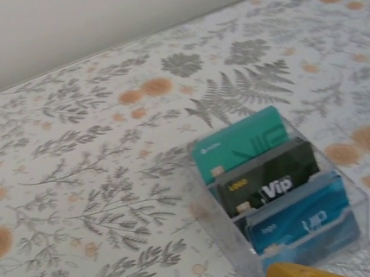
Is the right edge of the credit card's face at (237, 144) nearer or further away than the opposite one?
Further away
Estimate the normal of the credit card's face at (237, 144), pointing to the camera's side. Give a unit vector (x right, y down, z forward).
[0.36, -0.13, -0.92]
